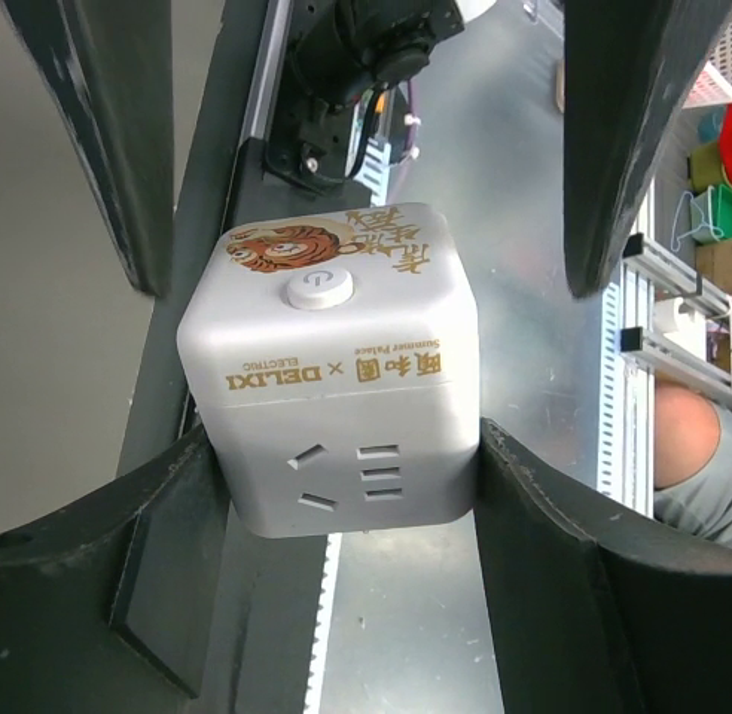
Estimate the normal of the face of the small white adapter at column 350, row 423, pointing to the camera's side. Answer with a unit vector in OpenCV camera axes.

[0.01, 0.58, -0.81]

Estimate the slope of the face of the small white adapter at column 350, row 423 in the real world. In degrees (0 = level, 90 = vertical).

56°.

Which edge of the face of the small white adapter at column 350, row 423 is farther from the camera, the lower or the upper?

Lower.

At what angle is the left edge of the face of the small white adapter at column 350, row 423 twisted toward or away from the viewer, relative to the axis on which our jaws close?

0°.

